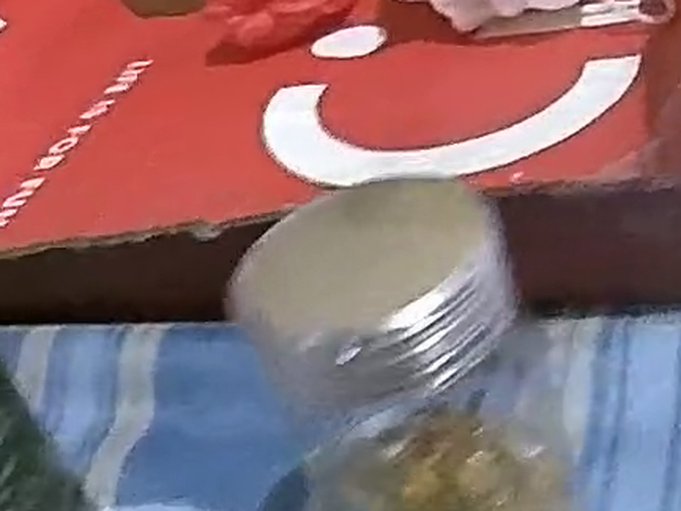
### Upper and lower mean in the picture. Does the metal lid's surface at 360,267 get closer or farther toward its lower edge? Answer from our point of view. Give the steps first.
Normal (right, down, forward): [-0.31, -0.76, -0.57]
Result: closer

